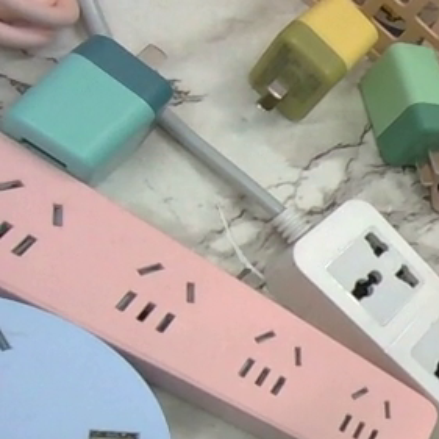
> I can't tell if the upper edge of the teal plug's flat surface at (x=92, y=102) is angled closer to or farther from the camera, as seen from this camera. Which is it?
Farther
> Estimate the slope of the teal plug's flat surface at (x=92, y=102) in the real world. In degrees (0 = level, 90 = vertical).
5°
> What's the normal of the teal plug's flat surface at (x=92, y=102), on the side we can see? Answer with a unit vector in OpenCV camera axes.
x=0.26, y=-0.30, z=-0.92
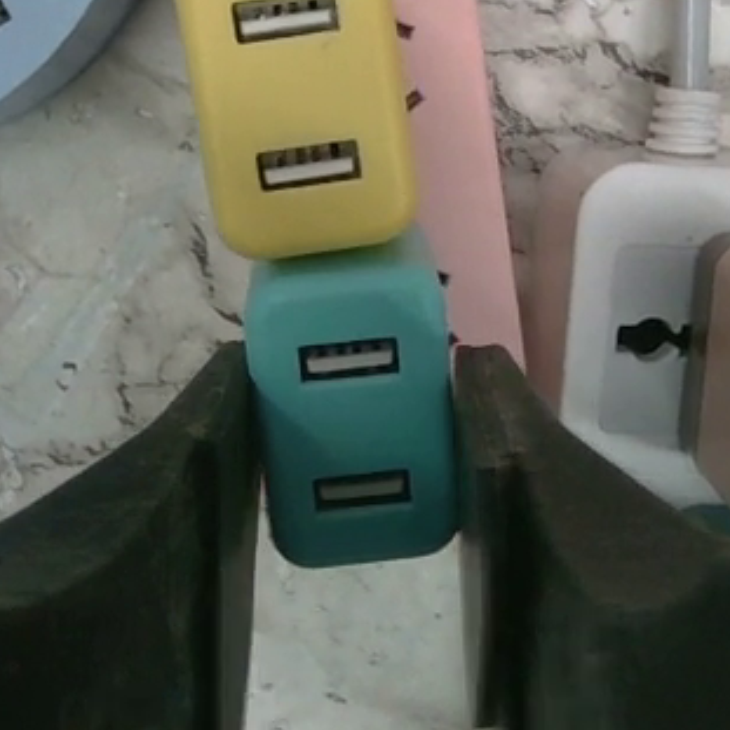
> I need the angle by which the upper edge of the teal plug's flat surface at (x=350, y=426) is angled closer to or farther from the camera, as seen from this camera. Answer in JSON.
{"direction": "closer", "degrees": 21}
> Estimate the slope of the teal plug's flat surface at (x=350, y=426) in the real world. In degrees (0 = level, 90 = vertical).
2°
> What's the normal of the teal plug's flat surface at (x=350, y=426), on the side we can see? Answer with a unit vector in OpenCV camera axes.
x=0.02, y=0.31, z=-0.95
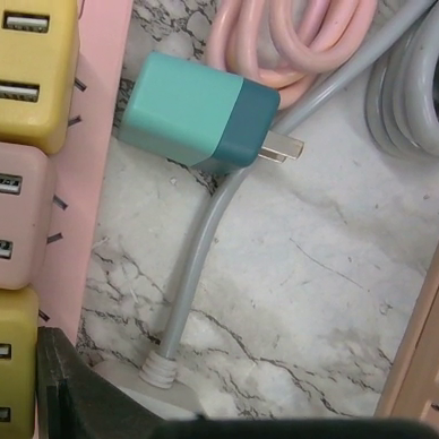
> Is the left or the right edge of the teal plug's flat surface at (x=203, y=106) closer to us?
Left
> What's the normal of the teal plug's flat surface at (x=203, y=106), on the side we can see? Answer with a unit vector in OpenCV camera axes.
x=0.24, y=0.01, z=-0.97
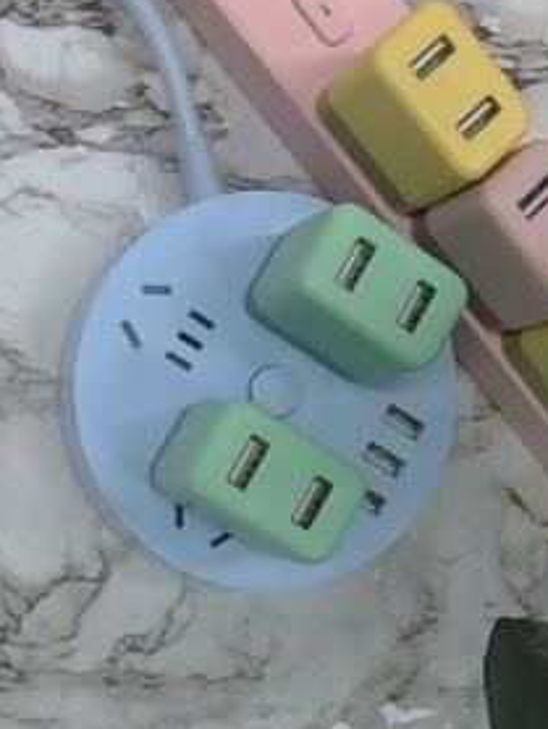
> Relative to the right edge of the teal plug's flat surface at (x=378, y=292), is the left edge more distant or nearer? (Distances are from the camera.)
Nearer
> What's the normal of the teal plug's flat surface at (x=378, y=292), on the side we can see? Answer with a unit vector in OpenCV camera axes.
x=0.29, y=-0.04, z=-0.96
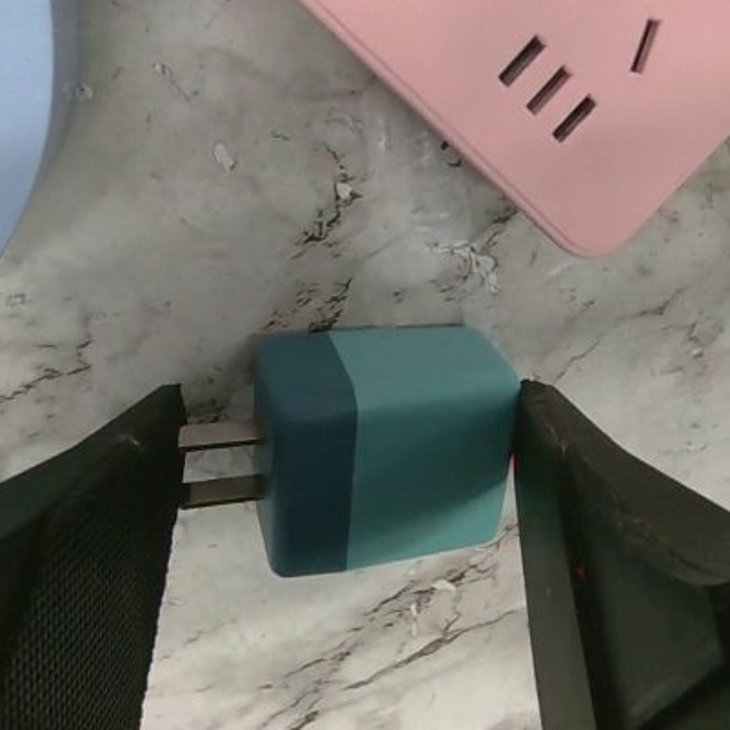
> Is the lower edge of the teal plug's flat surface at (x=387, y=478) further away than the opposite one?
Yes
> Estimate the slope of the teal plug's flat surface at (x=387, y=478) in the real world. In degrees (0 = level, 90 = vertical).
5°
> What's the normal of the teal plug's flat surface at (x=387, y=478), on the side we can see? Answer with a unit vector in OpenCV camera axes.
x=0.28, y=0.45, z=-0.85
